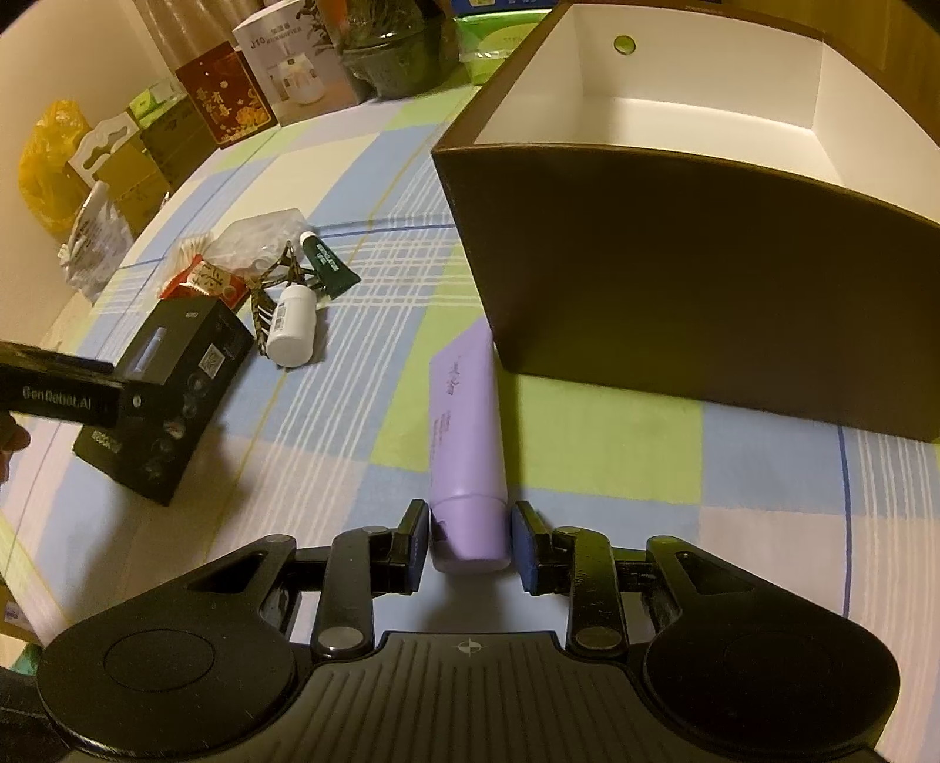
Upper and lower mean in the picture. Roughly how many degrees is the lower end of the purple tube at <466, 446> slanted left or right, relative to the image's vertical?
Right by 2 degrees.
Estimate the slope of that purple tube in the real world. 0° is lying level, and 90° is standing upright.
9 degrees.
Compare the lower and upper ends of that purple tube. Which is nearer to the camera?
The lower end.
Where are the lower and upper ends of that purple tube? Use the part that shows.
<471, 573> and <461, 319>
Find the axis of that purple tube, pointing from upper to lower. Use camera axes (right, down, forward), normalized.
[0.04, 0.73, -0.68]
